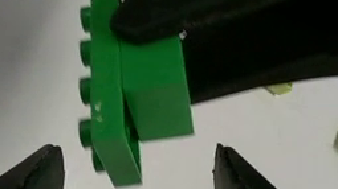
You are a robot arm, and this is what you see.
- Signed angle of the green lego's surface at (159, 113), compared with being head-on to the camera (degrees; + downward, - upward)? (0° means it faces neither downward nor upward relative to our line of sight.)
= 53
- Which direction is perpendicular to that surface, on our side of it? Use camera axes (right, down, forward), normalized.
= x=0.11, y=0.77, z=-0.63
